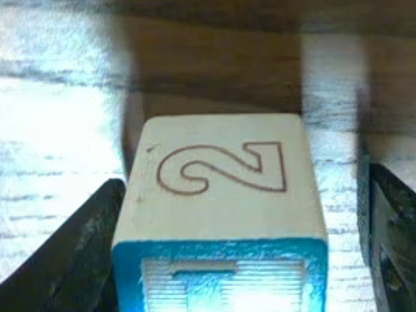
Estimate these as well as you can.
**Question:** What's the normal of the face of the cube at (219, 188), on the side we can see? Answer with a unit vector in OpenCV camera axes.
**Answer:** x=-0.04, y=-0.77, z=-0.64

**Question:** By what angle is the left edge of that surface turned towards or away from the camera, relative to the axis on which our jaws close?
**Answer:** away from the camera by 1 degree

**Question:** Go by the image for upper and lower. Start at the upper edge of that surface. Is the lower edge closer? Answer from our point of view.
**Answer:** yes

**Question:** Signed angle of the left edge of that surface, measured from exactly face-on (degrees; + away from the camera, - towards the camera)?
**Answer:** 2

